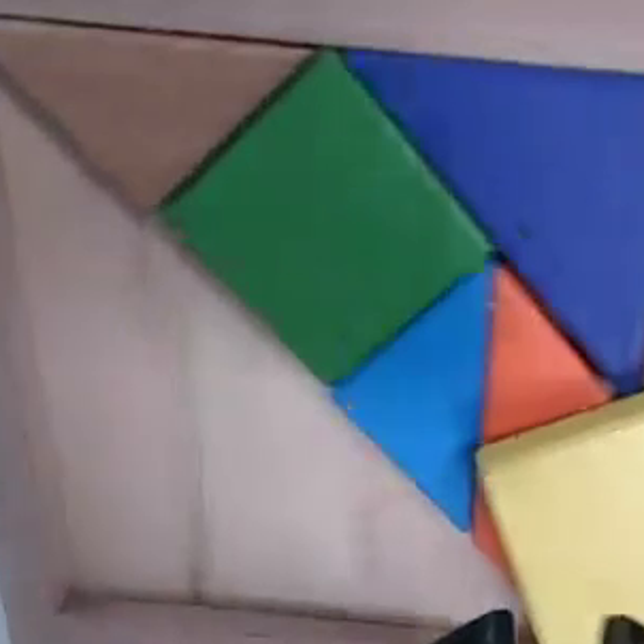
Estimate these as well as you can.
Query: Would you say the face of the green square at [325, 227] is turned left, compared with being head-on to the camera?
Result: Yes.
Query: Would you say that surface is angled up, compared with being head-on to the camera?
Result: No.
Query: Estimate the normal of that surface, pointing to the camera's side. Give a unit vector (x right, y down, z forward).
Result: (-0.25, 0.31, -0.92)
